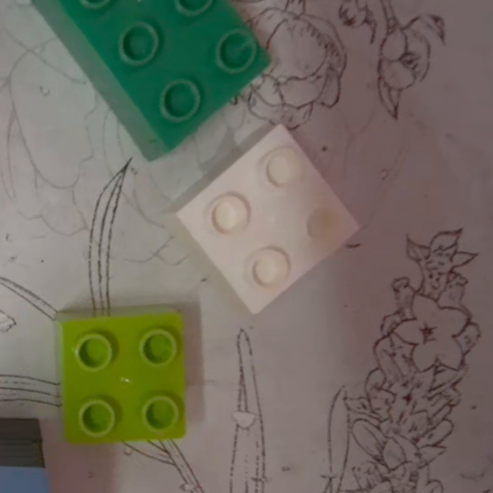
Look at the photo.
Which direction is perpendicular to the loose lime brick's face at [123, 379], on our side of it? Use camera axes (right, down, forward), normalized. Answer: [0.39, -0.03, -0.92]
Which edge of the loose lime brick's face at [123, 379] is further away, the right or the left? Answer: right
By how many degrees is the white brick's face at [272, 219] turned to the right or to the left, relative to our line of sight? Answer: 22 deg right
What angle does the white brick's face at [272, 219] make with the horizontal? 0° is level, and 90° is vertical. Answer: 1 deg
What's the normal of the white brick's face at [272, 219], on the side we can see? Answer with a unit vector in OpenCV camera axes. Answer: [0.34, 0.01, -0.94]
